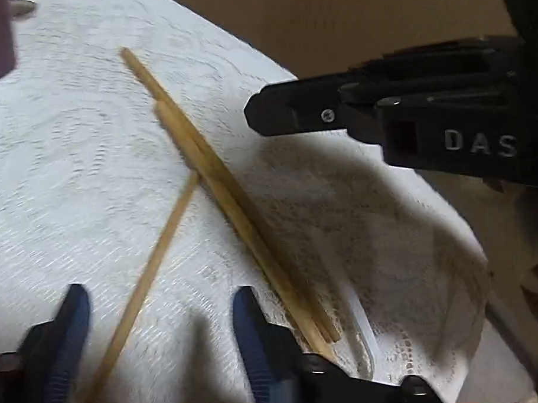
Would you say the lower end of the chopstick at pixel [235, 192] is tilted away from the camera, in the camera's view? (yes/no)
no
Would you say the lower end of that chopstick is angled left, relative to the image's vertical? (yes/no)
no
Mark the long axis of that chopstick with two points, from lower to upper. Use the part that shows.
[337, 341] and [123, 48]
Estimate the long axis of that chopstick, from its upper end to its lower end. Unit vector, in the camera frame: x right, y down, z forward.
(0.58, 0.77, -0.27)
